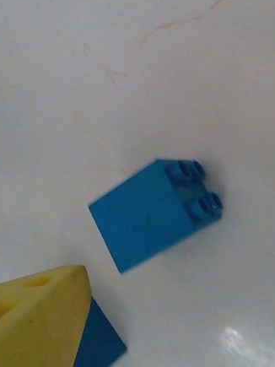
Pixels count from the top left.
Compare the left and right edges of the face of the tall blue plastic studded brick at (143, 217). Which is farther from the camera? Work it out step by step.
Normal (right, down, forward): (-0.52, 0.06, -0.85)
Result: left

